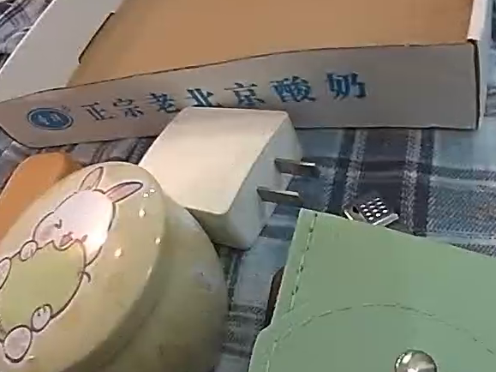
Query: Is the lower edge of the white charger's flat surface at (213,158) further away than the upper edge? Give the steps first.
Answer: Normal (right, down, forward): [-0.36, -0.63, -0.68]
Result: no
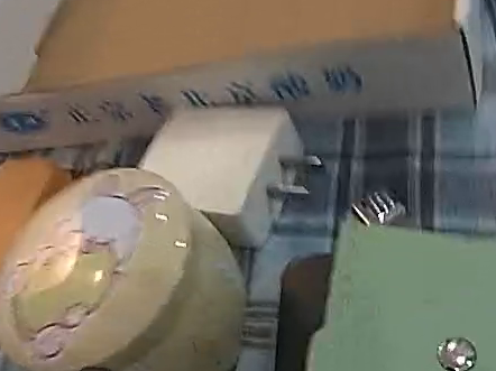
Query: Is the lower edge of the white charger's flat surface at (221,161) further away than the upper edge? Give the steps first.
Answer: Normal (right, down, forward): [-0.37, -0.61, -0.70]
Result: no
